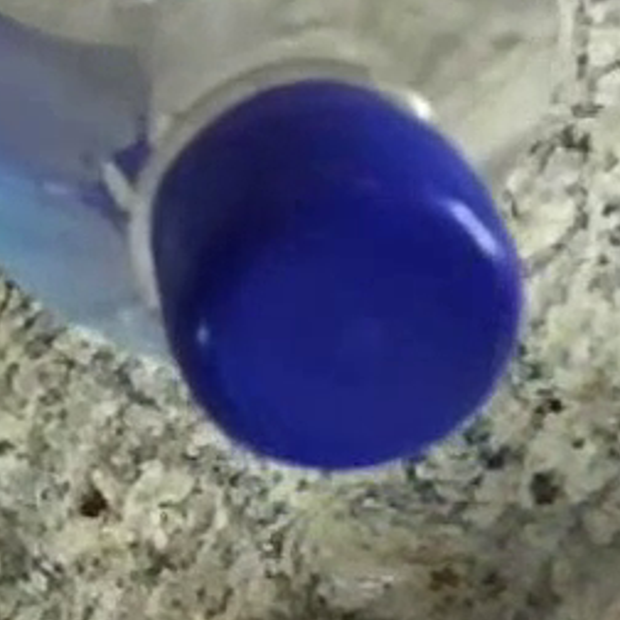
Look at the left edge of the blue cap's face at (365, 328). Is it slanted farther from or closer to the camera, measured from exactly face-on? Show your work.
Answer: Normal (right, down, forward): x=0.15, y=0.44, z=-0.89
Result: closer to the camera
